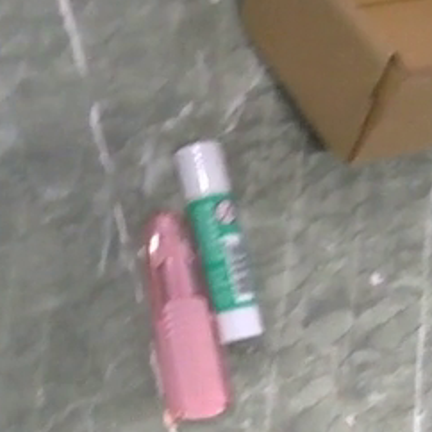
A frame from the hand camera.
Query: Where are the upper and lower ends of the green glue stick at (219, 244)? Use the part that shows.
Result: (194, 143) and (244, 340)
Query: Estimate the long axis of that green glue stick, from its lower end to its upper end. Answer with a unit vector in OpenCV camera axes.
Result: (-0.24, -0.95, 0.21)
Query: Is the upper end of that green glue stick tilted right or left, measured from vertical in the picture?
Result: Left
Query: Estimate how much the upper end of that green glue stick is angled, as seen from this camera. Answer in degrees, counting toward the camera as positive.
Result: -10
